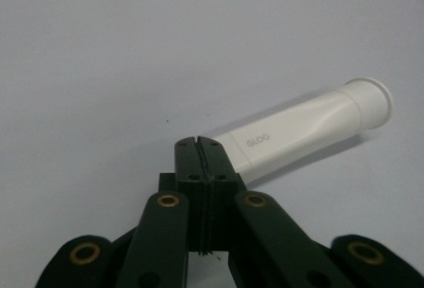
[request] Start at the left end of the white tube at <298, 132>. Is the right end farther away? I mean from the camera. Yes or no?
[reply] Yes
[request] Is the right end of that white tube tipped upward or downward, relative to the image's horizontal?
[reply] Up
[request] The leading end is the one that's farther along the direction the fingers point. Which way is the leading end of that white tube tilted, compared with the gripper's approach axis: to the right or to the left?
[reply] Right
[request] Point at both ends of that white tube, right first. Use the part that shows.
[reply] <389, 93> and <226, 163>
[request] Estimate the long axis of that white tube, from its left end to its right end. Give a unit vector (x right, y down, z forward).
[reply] (0.88, -0.36, 0.32)
